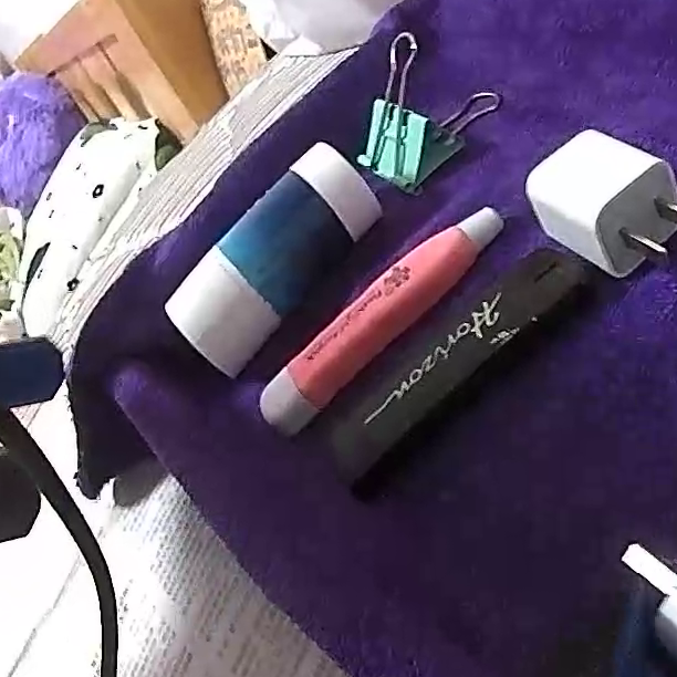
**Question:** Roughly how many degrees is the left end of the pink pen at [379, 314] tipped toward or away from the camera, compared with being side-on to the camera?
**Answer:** 0 deg

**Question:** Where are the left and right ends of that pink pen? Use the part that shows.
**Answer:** [269, 424] and [498, 213]

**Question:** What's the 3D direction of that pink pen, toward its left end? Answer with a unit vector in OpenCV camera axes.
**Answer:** [-0.74, 0.67, 0.07]

